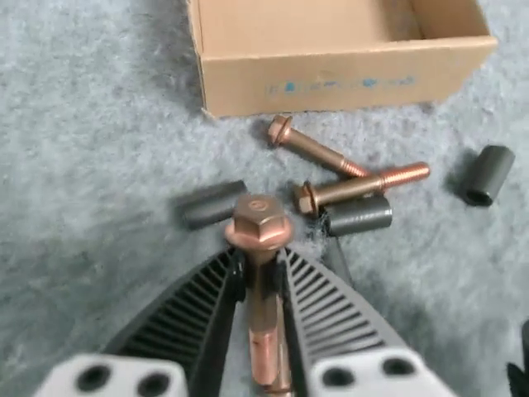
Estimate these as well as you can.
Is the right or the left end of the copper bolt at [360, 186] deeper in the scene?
the right end
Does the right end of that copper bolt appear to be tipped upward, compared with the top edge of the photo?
yes
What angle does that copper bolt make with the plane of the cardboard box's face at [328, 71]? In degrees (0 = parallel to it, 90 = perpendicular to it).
9°
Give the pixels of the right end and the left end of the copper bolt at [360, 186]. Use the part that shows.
[429, 168] and [297, 204]
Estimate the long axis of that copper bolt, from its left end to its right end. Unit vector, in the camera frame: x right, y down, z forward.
(0.96, -0.26, 0.13)
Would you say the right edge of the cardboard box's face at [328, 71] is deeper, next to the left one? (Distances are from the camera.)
yes
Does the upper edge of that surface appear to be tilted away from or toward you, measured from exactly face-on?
toward me
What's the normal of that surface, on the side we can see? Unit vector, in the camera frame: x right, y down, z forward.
(0.14, 0.93, -0.34)
